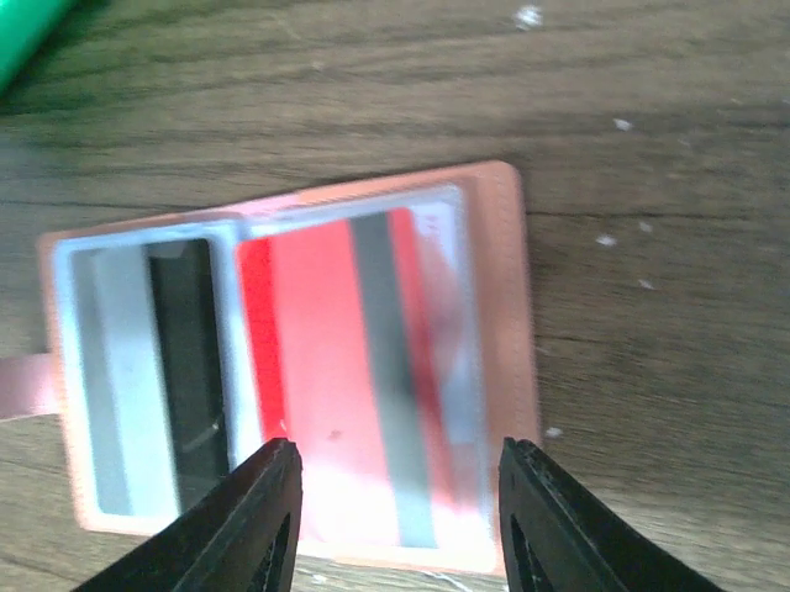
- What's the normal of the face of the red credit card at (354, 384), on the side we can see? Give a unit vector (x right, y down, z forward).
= (-0.31, 0.07, -0.95)
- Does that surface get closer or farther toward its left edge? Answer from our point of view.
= Farther
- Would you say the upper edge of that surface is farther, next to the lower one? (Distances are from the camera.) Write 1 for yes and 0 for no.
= 0
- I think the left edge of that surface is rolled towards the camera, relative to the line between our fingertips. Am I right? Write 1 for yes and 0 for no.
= 0
